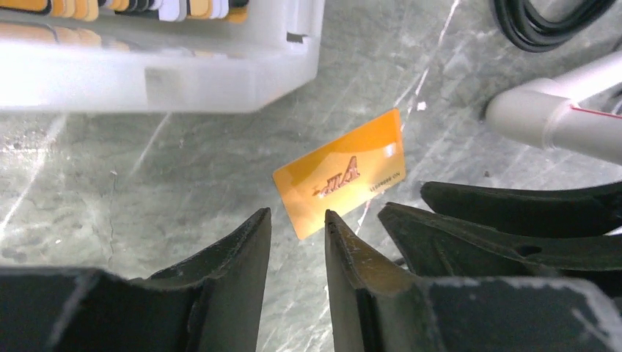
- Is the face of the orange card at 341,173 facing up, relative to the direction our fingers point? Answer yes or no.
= Yes.
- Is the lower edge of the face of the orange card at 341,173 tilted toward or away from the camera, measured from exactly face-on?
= Away from the camera.
